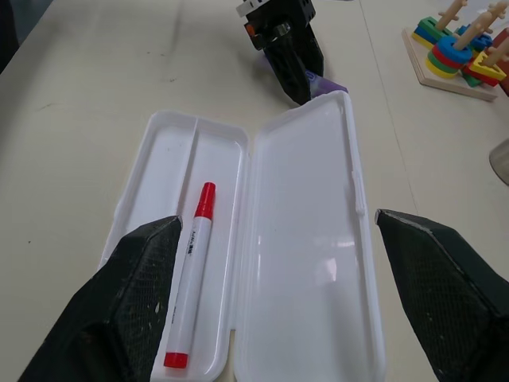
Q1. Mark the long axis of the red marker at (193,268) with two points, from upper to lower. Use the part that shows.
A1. (209,182) and (175,368)

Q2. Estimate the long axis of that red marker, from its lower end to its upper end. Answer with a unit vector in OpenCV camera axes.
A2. x=0.09, y=-0.87, z=0.48

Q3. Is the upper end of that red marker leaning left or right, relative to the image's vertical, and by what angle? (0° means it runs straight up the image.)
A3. right by 10°

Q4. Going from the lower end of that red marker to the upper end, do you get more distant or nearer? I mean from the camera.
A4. more distant

